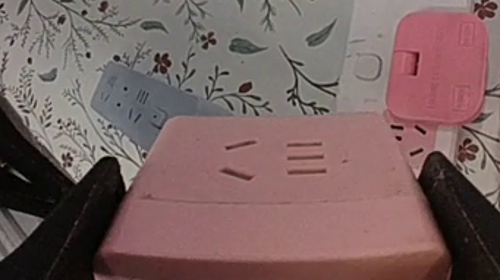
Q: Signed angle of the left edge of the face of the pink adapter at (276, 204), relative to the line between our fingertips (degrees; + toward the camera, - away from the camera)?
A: -1
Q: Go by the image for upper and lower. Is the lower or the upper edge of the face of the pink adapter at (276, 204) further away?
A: the upper edge
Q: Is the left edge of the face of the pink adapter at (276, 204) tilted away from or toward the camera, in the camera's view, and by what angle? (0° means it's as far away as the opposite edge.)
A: away from the camera by 3 deg
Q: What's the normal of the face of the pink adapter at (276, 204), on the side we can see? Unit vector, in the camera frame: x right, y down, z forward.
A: [-0.04, -0.89, -0.46]
